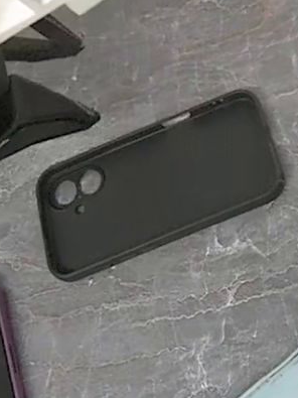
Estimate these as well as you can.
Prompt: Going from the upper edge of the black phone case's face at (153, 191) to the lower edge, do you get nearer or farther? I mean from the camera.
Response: nearer

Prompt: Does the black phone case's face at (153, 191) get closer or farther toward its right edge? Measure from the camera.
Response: closer

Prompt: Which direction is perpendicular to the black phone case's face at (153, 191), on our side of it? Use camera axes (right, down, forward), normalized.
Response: [-0.38, -0.44, -0.82]

